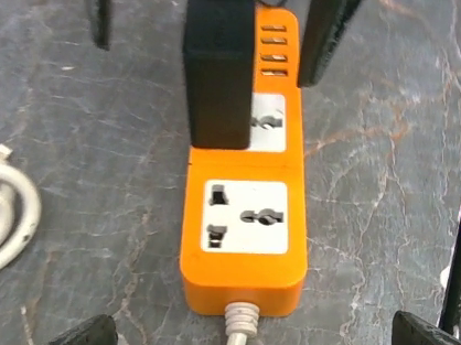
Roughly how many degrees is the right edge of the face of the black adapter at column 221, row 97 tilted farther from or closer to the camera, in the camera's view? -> 2 degrees closer to the camera.
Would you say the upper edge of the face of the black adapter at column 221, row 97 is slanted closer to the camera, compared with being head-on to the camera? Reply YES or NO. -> YES
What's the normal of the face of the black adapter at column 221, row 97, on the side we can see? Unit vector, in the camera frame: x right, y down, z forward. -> x=-0.01, y=0.78, z=-0.63
